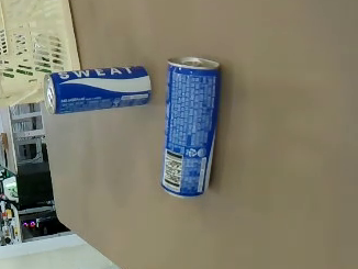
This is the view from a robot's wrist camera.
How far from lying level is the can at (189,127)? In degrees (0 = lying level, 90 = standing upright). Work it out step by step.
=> Ends: lower (181,196); upper (193,57)
Axis, upper to lower (right, down, forward): [-0.09, 0.95, 0.31]
Up: [-0.84, 0.12, -0.53]
Result: 1°.
